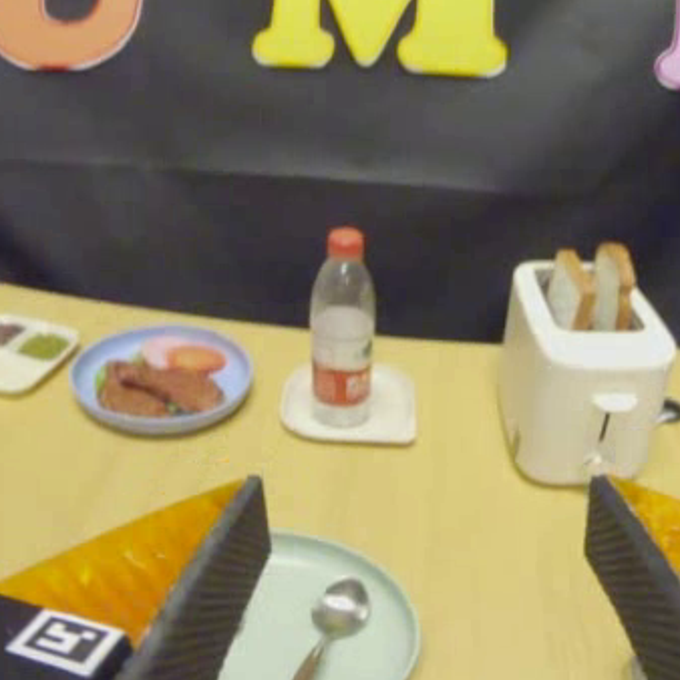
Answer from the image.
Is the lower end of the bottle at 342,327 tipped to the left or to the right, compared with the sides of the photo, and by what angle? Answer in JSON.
{"direction": "left", "degrees": 2}
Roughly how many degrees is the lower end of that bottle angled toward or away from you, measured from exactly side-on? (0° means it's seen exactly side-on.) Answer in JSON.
{"direction": "away", "degrees": 28}
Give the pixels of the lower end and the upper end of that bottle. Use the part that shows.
339,427 and 347,228
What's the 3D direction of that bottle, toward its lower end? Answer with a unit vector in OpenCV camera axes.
(-0.04, 0.88, 0.47)
